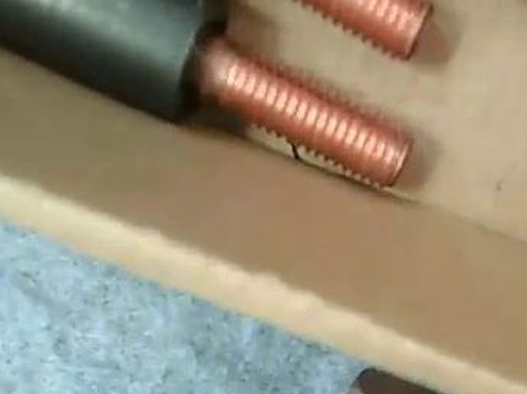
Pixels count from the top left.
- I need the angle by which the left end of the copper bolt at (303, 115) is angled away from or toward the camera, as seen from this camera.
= 3° away
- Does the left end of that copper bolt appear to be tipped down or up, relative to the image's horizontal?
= up
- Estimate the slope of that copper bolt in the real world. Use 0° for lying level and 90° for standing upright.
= 3°
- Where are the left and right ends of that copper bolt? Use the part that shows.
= (195, 60) and (403, 166)
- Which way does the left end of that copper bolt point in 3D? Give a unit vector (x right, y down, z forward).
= [-0.91, -0.41, 0.06]
